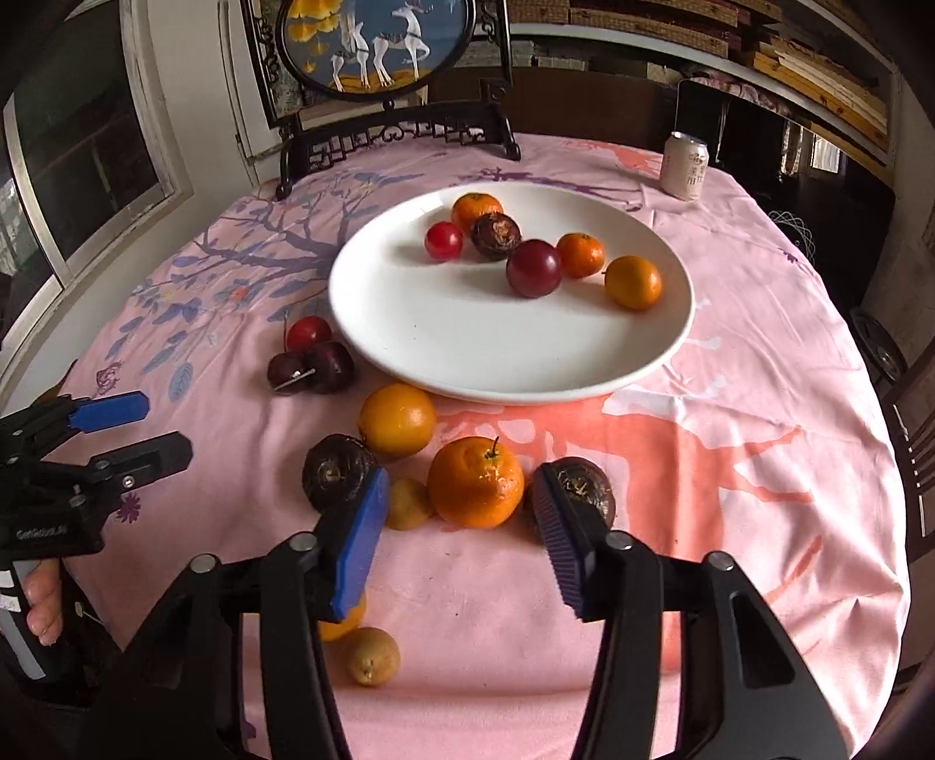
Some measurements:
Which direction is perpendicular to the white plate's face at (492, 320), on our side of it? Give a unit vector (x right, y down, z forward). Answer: (-0.06, -0.61, -0.79)
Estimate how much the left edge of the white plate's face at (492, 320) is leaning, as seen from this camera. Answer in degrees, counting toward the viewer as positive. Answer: -1
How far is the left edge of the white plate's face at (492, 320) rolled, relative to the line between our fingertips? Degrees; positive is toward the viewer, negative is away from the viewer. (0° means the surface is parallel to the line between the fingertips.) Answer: -4
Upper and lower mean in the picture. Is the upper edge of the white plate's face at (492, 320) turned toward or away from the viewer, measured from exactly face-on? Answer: Away
